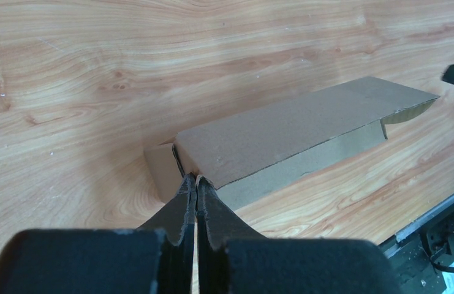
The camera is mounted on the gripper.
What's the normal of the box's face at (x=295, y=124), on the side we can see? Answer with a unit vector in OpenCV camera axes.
(0.02, -0.82, -0.58)
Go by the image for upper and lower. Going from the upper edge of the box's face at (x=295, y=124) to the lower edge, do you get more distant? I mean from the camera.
no
